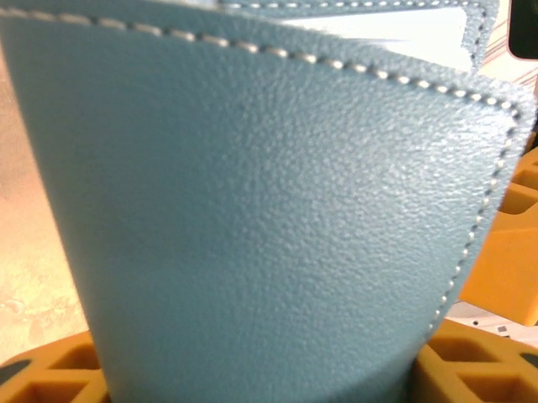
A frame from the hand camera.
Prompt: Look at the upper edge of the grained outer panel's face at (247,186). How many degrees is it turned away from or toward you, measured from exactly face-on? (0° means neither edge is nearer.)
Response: 11° toward

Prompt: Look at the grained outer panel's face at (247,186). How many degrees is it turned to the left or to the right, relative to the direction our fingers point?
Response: 5° right

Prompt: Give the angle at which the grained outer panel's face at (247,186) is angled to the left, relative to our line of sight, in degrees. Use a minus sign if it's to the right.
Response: -2

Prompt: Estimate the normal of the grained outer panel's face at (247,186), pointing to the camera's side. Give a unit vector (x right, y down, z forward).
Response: x=0.09, y=0.24, z=-0.97

